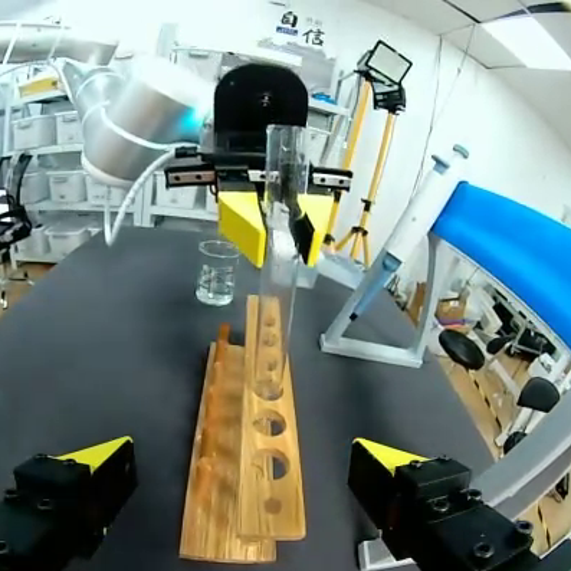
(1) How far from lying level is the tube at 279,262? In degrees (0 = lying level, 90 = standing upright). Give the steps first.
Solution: Ends: upper 286,125; lower 267,399
Axis, lower to upper (right, down, forward): [0.08, -0.91, -0.41]
Up: [0.22, -0.88, -0.41]
Result: 82°
